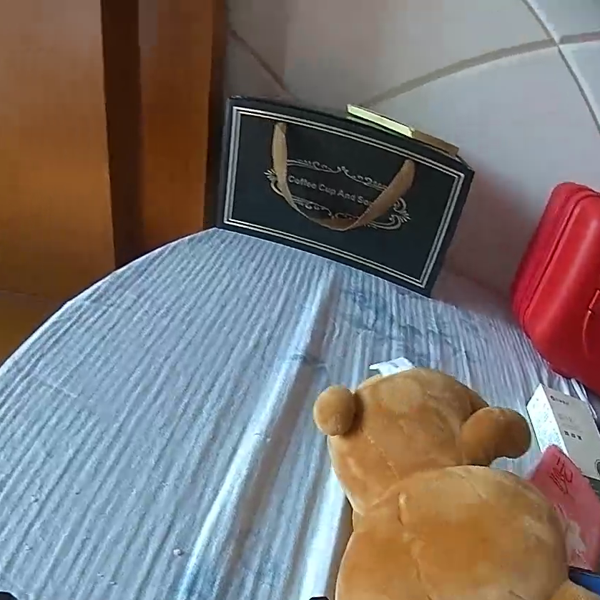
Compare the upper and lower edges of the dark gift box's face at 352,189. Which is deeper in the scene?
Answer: lower
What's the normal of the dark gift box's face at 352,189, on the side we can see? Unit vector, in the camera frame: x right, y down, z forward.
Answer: [-0.18, 0.49, -0.85]
